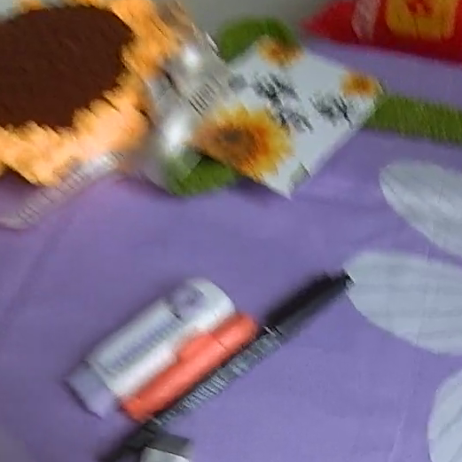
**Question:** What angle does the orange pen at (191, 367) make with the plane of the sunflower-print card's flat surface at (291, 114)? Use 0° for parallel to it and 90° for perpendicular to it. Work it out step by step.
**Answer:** Ends: left (129, 417); right (253, 317)
Axis, right to left (right, down, forward): (-0.76, 0.55, -0.34)
Other normal: (-0.07, -0.58, -0.81)
Result: 0°

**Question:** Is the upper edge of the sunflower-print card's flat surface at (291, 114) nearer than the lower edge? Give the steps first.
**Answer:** Normal (right, down, forward): (-0.07, -0.58, -0.81)
Result: Nope

